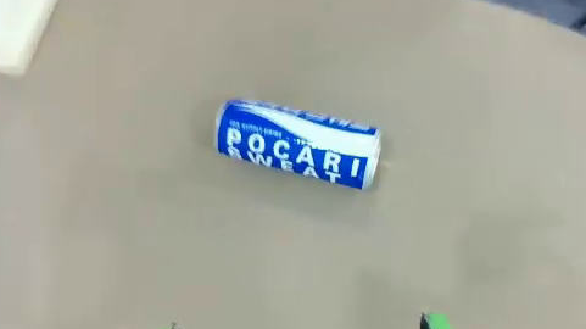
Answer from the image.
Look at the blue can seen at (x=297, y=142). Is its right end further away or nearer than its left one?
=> nearer
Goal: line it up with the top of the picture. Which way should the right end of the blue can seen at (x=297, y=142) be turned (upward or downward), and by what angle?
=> turn it up by 14 deg
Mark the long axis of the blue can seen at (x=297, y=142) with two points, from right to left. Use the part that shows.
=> (x=377, y=162) and (x=216, y=122)
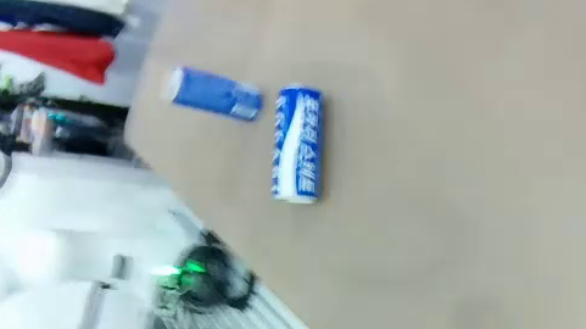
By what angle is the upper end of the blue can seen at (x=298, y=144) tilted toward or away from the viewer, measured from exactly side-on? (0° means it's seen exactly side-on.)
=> away by 11 deg
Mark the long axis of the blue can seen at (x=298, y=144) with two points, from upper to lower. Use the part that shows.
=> (x=301, y=85) and (x=295, y=202)
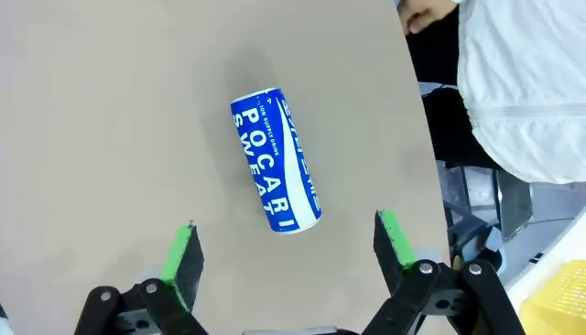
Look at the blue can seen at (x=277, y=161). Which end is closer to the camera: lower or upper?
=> upper
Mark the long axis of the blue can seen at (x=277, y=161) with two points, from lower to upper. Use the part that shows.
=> (x=299, y=231) and (x=255, y=92)
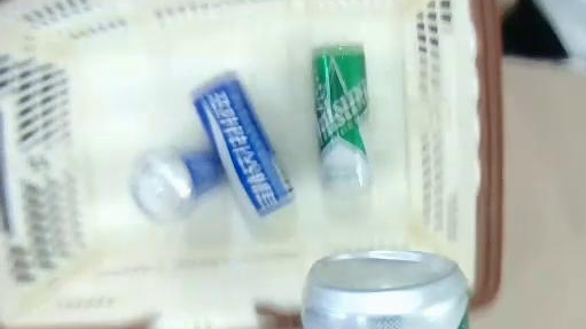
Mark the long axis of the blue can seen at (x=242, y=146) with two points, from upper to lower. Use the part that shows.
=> (x=212, y=80) and (x=274, y=212)
